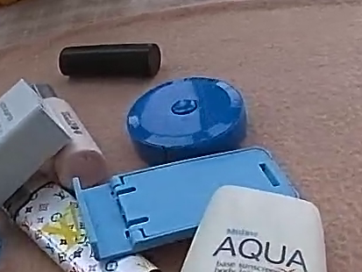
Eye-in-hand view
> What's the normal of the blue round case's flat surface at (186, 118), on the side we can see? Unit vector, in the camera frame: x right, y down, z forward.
(-0.18, -0.71, -0.68)
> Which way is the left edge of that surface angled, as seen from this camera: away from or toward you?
Away.
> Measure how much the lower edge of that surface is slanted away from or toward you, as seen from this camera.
48° toward.
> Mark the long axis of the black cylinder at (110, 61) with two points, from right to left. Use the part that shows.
(161, 61) and (59, 64)
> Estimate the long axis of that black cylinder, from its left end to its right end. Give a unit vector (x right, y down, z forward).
(0.94, 0.06, -0.35)
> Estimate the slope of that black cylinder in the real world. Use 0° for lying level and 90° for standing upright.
1°.
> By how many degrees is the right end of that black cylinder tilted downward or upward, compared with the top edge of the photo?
2° up.
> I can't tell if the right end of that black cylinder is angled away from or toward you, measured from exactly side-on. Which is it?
Toward.
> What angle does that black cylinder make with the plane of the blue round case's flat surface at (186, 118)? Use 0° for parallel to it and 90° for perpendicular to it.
1°.
